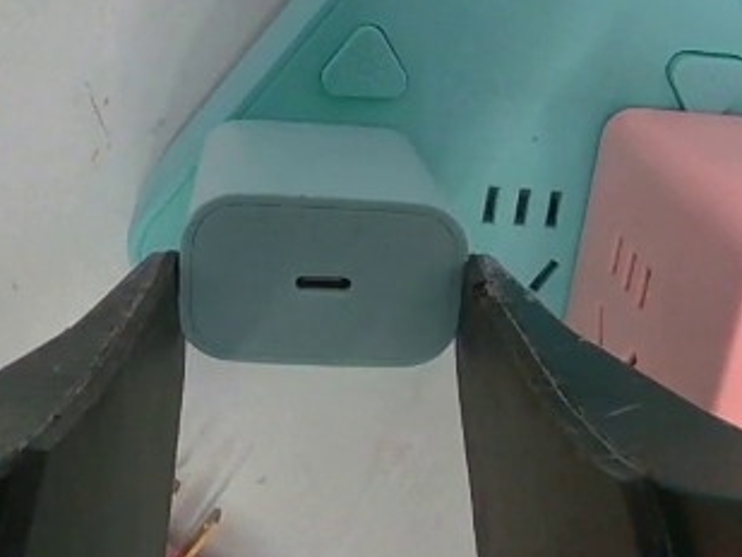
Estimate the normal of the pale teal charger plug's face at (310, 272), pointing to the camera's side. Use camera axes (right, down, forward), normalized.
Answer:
(0.09, 0.36, -0.93)
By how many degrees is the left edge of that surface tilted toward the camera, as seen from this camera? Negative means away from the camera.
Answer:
2
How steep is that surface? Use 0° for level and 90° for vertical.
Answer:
9 deg
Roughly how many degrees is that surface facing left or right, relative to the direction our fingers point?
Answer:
right by 4 deg
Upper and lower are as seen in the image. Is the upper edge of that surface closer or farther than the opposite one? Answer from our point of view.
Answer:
closer
